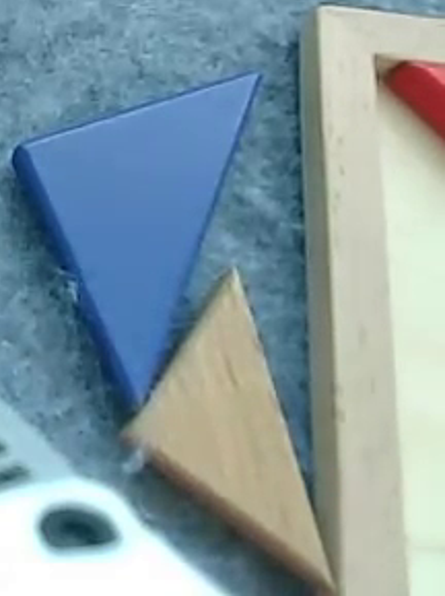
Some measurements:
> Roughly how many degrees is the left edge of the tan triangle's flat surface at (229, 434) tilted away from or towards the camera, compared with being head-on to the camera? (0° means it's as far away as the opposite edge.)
towards by 21°
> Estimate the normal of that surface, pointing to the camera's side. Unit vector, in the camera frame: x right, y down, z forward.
x=0.35, y=-0.24, z=-0.91
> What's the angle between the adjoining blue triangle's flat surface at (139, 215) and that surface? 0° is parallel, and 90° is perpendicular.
3°
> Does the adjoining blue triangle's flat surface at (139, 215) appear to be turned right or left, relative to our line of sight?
right
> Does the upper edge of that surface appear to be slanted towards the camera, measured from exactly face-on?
no
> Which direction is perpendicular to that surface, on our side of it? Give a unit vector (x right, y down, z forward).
x=0.39, y=-0.23, z=-0.89
